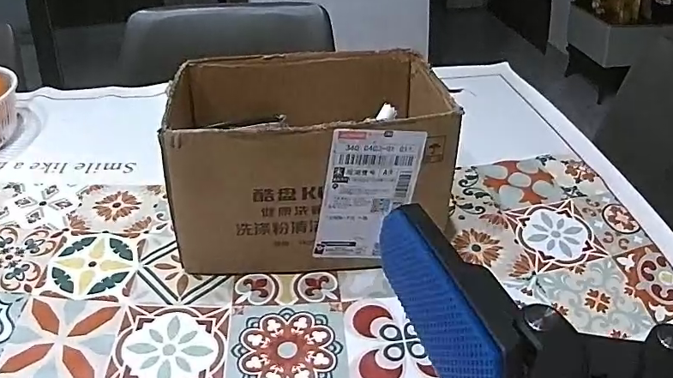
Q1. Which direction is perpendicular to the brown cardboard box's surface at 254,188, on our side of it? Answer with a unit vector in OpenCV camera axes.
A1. (0.12, 0.58, -0.80)

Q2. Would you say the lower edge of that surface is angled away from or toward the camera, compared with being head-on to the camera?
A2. away

